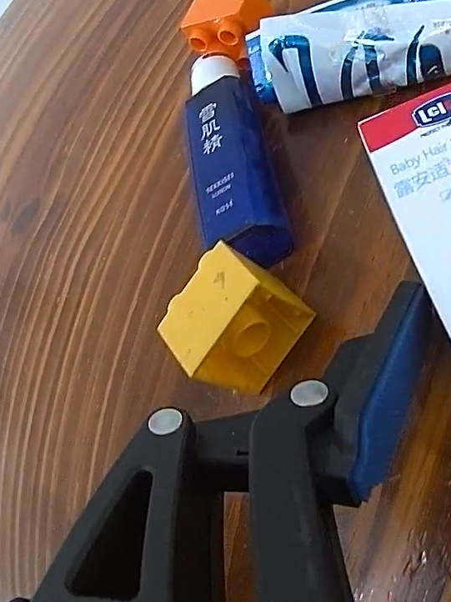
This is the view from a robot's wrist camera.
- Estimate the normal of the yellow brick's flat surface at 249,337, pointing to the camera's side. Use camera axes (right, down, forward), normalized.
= [0.48, 0.55, -0.68]
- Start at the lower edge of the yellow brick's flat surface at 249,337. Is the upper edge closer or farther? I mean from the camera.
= closer
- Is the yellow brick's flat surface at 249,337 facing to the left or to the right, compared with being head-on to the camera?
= right
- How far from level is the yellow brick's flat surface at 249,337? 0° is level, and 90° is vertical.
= 85°
